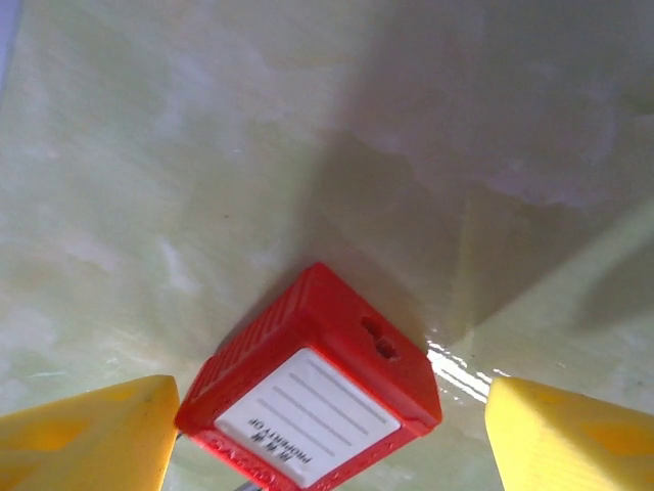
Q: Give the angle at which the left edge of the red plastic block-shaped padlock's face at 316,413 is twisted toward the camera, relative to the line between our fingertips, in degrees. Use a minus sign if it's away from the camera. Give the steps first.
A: Normal (right, down, forward): (-0.08, 0.39, -0.92)
Line between the fingertips: (1.00, 0.01, -0.02)
Result: -4
